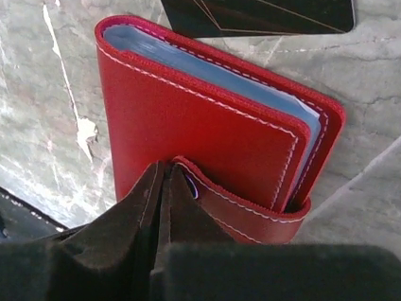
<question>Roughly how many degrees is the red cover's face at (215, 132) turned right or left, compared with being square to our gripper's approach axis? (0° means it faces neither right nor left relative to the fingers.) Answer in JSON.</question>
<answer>{"direction": "left", "degrees": 32}</answer>
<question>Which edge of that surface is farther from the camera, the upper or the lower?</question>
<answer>lower</answer>
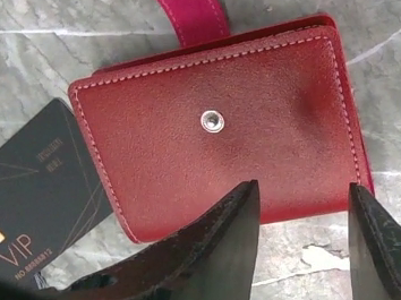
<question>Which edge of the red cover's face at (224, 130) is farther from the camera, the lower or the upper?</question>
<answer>lower</answer>
